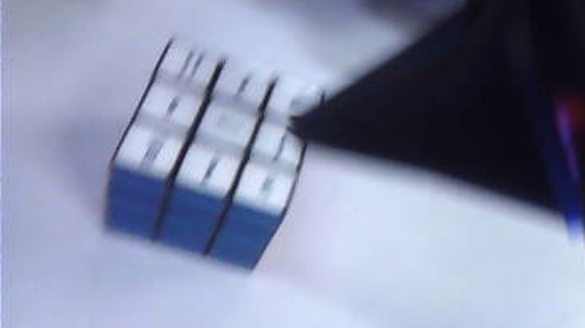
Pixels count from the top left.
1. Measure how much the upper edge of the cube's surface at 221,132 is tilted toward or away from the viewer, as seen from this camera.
Away from the viewer by 31°
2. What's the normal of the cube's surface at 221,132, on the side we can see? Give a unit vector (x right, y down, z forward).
[0.23, -0.47, -0.85]
